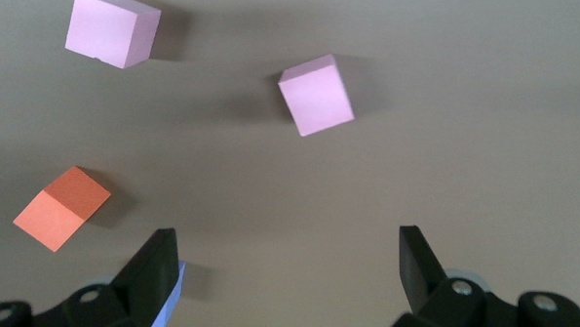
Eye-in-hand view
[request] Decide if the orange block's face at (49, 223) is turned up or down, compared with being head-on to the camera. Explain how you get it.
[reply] Normal (right, down, forward): [-0.09, 0.42, -0.90]
Result: down
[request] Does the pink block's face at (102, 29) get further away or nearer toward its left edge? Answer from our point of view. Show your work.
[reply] Normal (right, down, forward): [-0.13, 0.44, -0.89]
Result: further away
